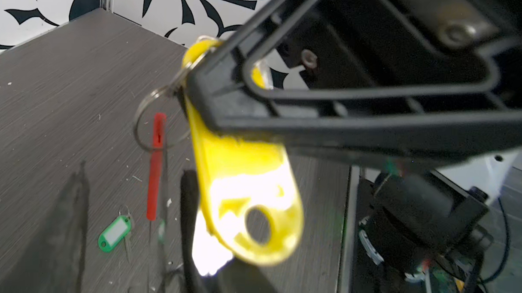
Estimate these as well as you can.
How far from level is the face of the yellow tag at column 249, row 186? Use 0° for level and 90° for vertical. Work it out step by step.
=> Normal (right, down, forward): (0.39, -0.26, -0.89)
Up: (0.30, -0.67, -0.68)
Result: 27 degrees
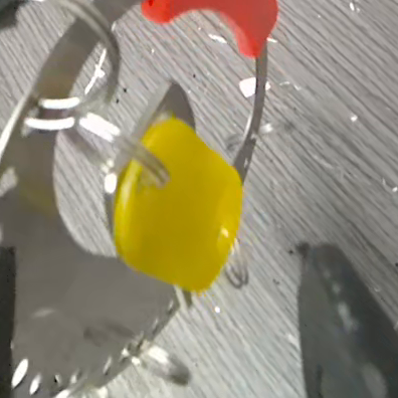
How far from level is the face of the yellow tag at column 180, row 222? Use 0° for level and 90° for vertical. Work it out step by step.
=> Normal (right, down, forward): (0.66, 0.35, -0.67)
Up: (-0.30, -0.19, -0.93)
Result: 69 degrees
